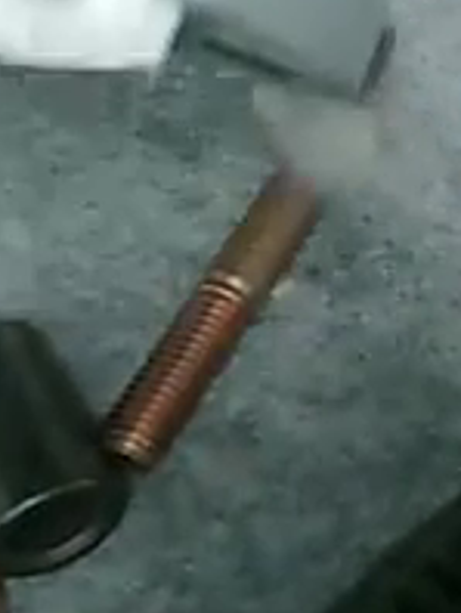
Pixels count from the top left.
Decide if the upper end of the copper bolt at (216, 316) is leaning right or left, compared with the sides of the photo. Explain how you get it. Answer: Ends: upper (306, 182); lower (120, 461)
Result: right
